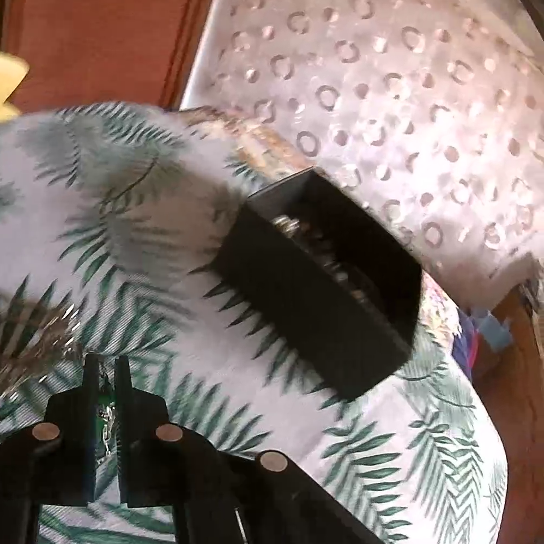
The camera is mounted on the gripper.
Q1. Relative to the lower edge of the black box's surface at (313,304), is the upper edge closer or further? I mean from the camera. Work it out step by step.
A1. Normal (right, down, forward): (-0.45, 0.39, -0.80)
Result: closer

